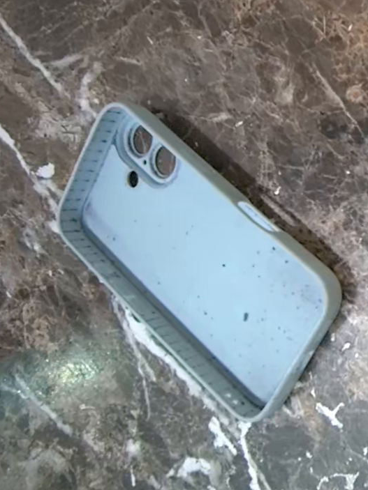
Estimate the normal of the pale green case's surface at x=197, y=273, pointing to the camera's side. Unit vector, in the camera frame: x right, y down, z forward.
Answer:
(-0.78, 0.05, -0.62)
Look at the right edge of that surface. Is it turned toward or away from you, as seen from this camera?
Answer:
toward
